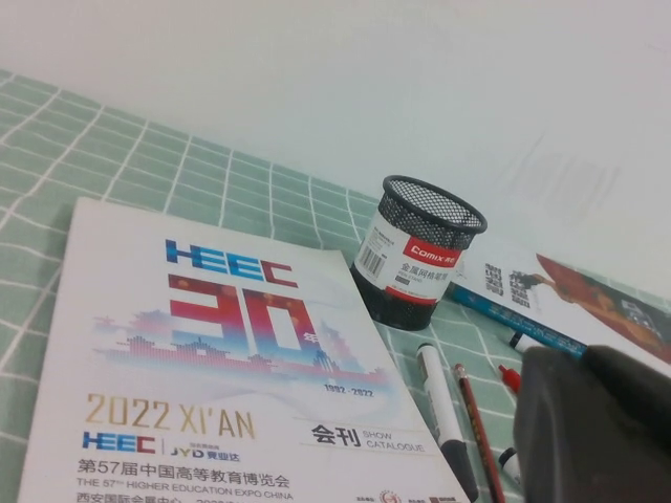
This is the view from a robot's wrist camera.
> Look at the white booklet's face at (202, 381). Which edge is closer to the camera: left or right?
The left edge
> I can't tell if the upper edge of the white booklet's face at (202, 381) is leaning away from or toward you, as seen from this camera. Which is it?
Away from me
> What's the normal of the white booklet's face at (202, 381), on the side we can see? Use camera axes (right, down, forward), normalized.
(0.36, -0.85, -0.38)
